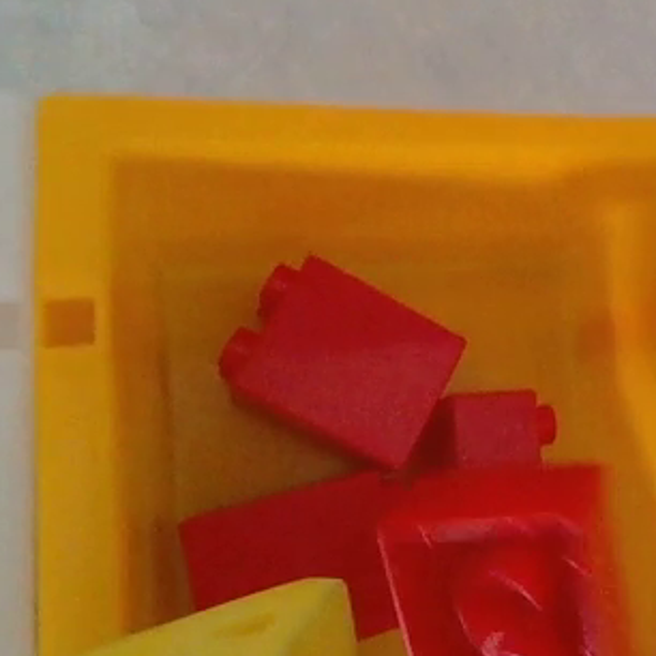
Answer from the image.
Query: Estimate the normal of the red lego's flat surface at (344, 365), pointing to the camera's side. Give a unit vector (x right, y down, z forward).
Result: [0.10, -0.17, -0.98]
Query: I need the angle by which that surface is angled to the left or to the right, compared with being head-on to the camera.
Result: to the right by 7°
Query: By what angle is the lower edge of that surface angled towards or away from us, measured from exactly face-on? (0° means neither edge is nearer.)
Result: towards us by 8°
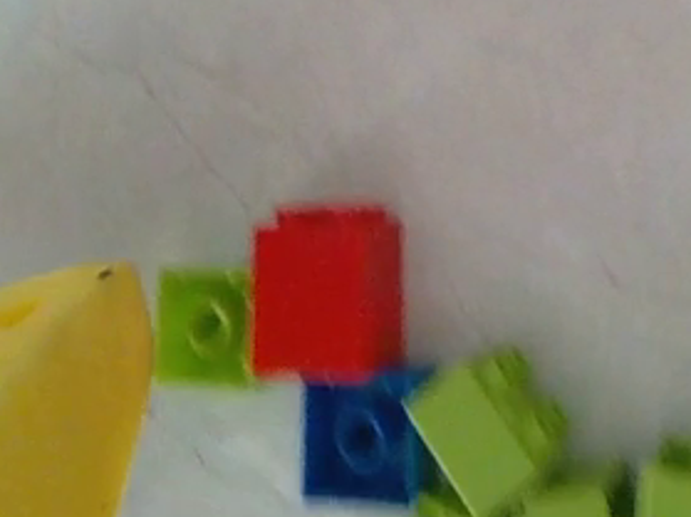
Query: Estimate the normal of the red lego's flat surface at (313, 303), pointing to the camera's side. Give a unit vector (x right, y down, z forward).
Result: [-0.39, 0.07, -0.92]
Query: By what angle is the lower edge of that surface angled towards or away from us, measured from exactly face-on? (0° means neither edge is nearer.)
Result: away from us by 7°
